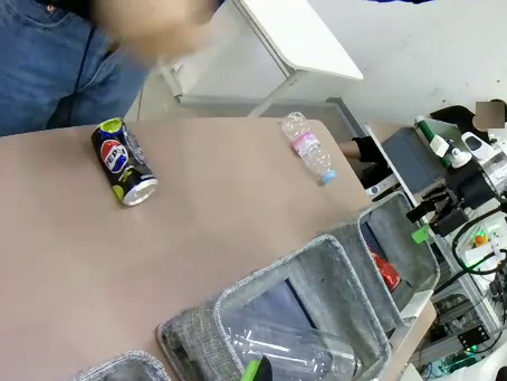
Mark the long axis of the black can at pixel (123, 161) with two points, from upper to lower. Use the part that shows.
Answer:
(104, 122) and (143, 200)
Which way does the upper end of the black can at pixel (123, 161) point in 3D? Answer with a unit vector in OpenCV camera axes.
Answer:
(-0.51, -0.84, 0.16)
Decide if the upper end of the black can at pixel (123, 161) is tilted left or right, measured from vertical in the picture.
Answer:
Left.
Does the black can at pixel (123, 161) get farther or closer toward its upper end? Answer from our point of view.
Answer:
Farther.
